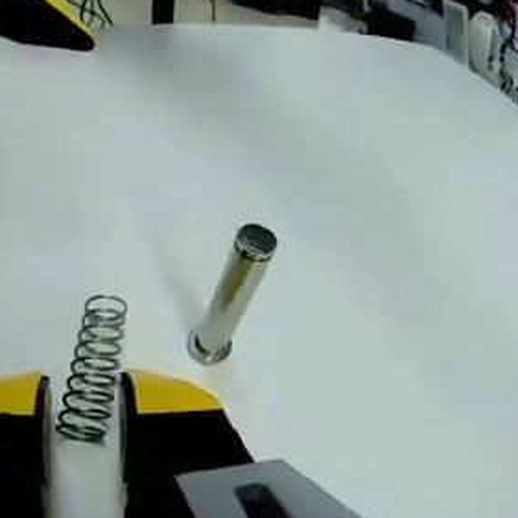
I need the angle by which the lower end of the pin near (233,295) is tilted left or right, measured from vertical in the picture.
24° left.

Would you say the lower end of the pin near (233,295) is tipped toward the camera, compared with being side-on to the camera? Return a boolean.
False

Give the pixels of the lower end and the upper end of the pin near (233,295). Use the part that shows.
(199,362) and (262,225)

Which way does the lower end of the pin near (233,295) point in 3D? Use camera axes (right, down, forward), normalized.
[-0.29, 0.64, 0.71]

